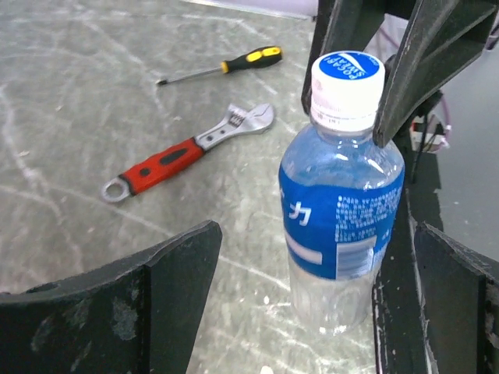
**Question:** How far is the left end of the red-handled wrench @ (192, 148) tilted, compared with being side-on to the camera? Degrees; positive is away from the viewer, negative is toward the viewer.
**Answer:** -13

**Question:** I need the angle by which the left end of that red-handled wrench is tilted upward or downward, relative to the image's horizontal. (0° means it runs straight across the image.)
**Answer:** 30° downward

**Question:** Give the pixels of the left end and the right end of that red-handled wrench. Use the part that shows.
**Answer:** (103, 199) and (270, 104)

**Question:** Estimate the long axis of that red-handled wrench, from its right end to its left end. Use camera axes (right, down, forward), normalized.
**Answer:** x=-0.79, y=0.55, z=-0.29

